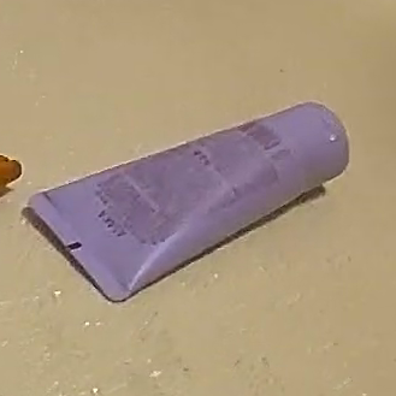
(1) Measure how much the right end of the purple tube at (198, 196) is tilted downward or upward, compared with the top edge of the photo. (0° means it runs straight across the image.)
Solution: 26 degrees up
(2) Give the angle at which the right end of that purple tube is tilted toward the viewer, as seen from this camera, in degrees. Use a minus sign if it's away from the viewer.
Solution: -30
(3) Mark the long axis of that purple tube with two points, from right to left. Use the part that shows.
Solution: (343, 126) and (53, 268)
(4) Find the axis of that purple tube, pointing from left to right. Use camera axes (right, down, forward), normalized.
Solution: x=0.78, y=-0.39, z=0.49
